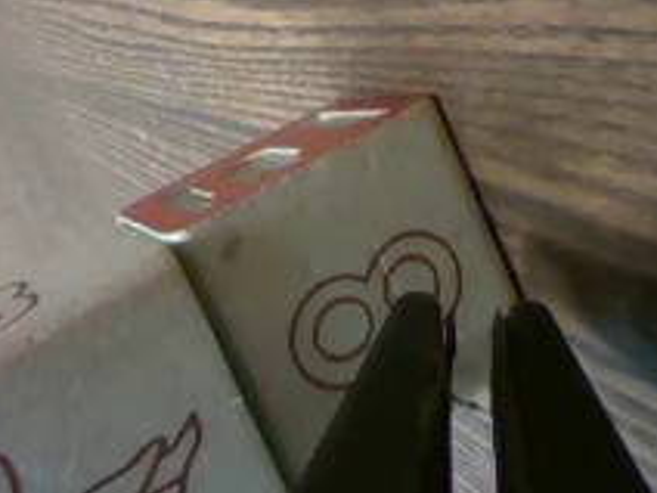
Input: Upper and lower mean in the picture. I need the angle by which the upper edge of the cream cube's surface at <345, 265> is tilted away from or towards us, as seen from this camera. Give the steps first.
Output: Normal (right, down, forward): x=0.34, y=0.06, z=-0.94
Result: Towards by 5 degrees
